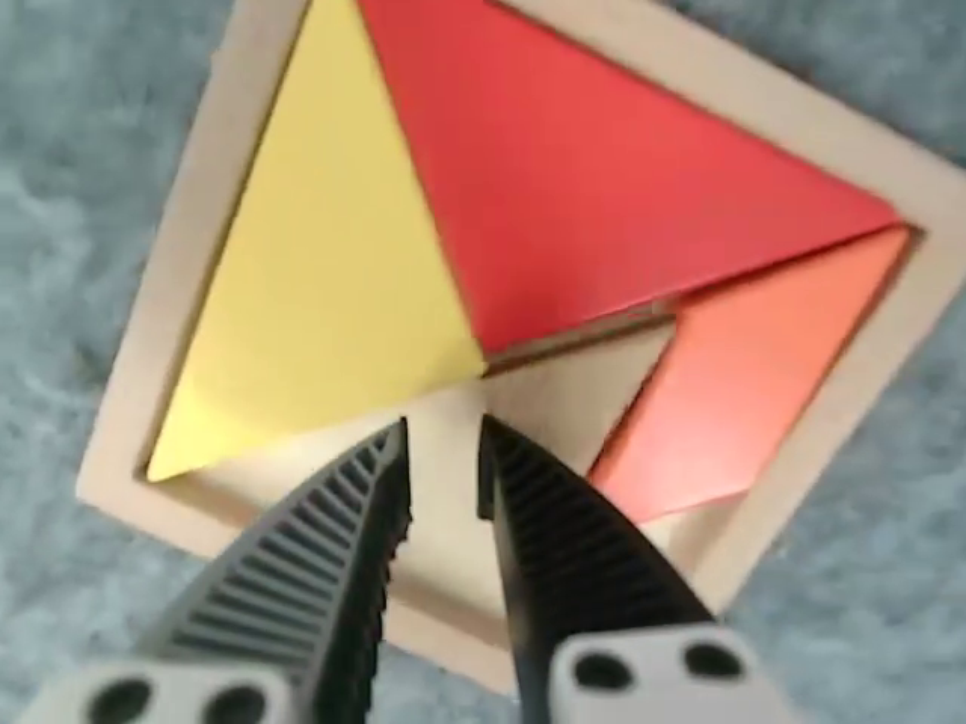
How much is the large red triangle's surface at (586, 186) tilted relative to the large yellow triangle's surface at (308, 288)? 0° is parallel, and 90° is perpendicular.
1 degree
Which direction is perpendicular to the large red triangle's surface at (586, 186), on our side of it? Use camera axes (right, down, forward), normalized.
[-0.07, 0.35, -0.94]
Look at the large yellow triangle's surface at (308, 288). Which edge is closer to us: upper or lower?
upper
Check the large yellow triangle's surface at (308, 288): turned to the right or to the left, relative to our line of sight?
left
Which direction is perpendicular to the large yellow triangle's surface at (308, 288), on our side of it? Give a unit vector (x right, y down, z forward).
[-0.07, 0.36, -0.93]
